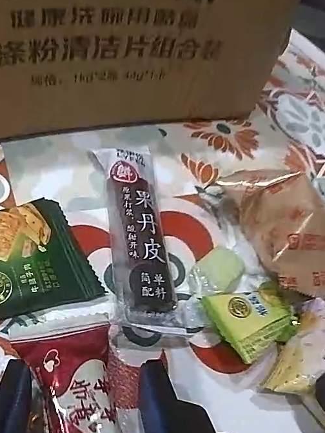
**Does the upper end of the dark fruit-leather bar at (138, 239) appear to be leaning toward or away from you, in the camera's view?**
away

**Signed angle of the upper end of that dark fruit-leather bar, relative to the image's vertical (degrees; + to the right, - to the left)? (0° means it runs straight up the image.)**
-8

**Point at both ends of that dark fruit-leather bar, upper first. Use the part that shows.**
(122, 145) and (151, 334)

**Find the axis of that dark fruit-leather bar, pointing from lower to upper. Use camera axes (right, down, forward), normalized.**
(-0.16, -0.79, 0.59)

